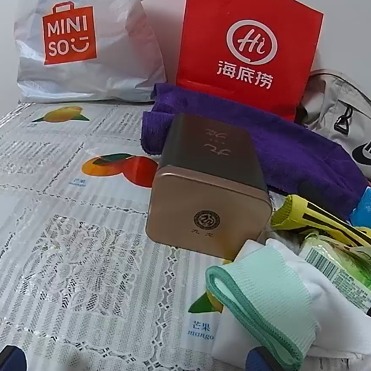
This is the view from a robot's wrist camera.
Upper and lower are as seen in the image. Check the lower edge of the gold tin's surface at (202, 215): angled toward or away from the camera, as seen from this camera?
Away

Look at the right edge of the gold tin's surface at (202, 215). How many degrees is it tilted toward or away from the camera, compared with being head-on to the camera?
2 degrees toward

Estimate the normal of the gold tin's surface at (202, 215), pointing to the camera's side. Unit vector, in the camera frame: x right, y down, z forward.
[-0.06, 0.53, -0.85]

